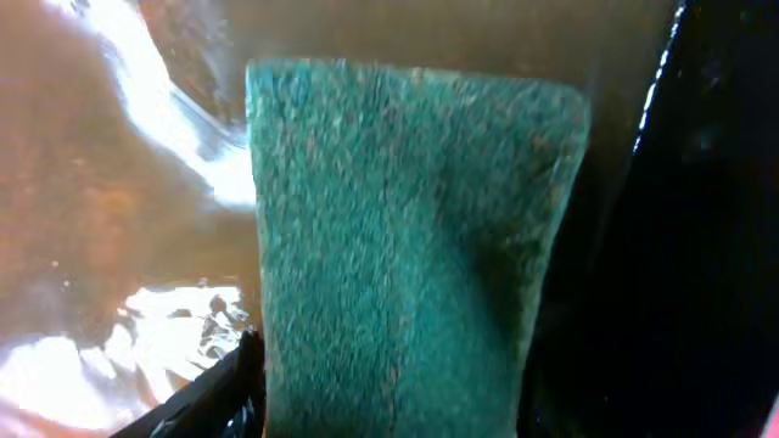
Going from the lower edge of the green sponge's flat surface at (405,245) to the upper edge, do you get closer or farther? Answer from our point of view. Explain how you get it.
Normal (right, down, forward): [-0.05, 0.23, -0.97]
Result: closer
